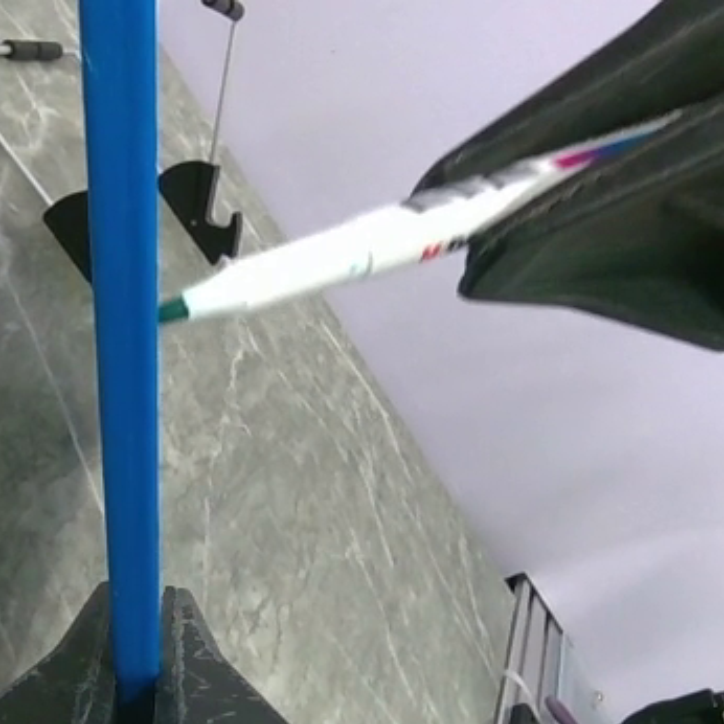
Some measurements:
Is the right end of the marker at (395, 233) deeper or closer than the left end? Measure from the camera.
Deeper
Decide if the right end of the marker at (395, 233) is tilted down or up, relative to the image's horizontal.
Up
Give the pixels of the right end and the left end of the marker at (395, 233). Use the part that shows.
(678, 122) and (161, 325)
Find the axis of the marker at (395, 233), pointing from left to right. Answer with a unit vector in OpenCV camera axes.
(0.83, -0.34, 0.44)
